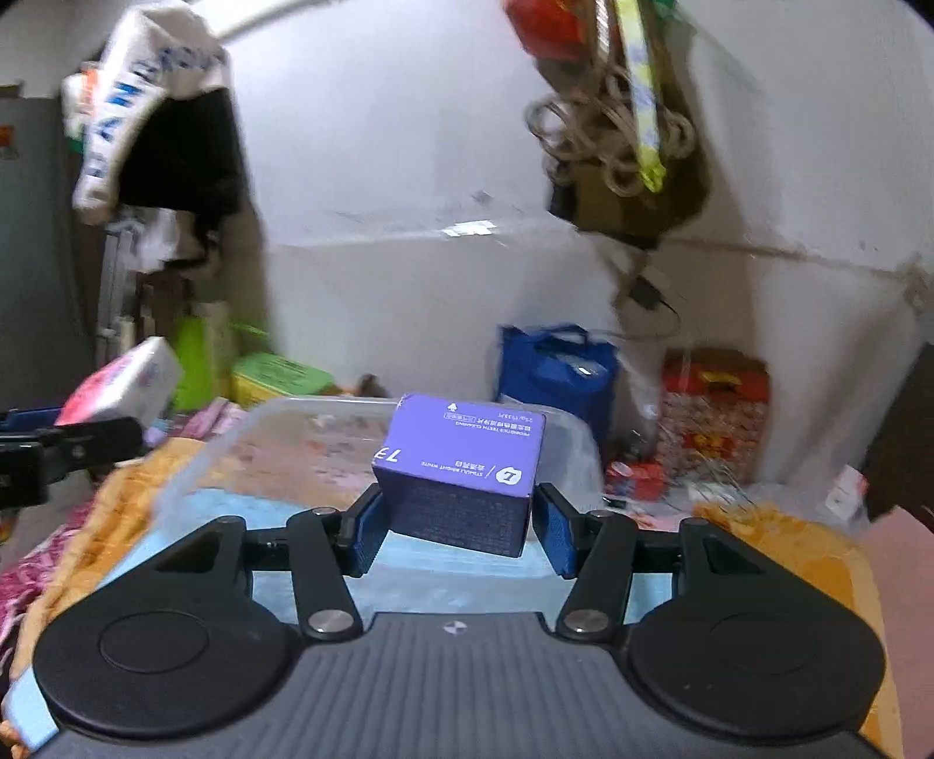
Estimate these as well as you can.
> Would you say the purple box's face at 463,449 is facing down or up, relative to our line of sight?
Up
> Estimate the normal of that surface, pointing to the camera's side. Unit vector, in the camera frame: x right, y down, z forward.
(-0.02, -0.71, -0.71)
